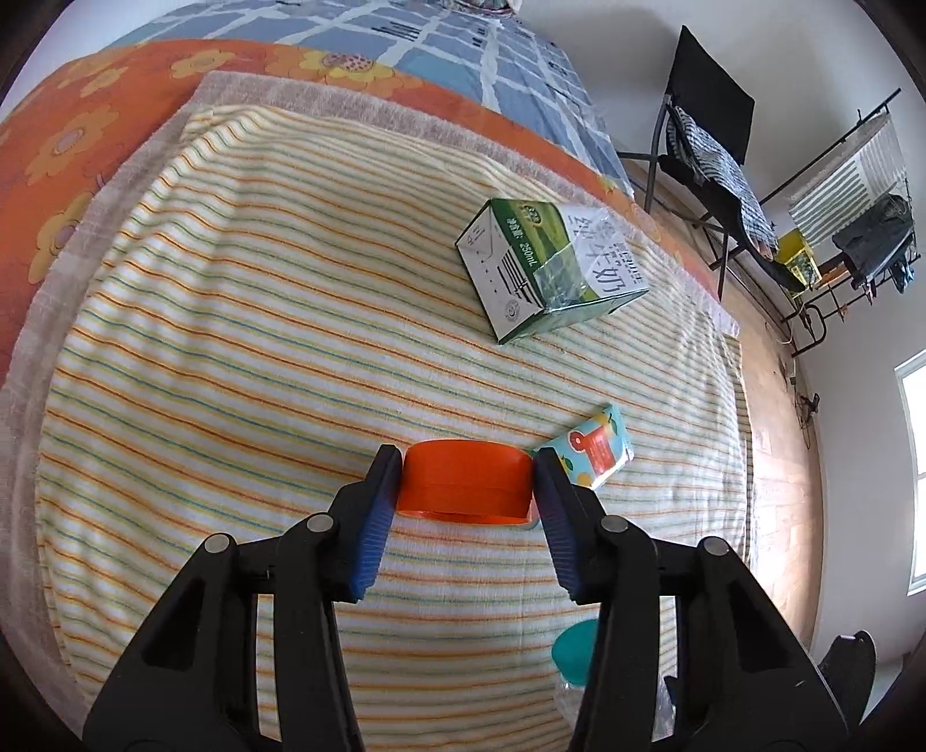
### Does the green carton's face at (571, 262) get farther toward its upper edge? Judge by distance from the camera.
yes

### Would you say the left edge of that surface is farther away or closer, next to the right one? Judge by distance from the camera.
closer

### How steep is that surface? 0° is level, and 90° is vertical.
4°

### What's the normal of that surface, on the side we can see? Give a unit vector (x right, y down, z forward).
[0.49, -0.26, -0.83]

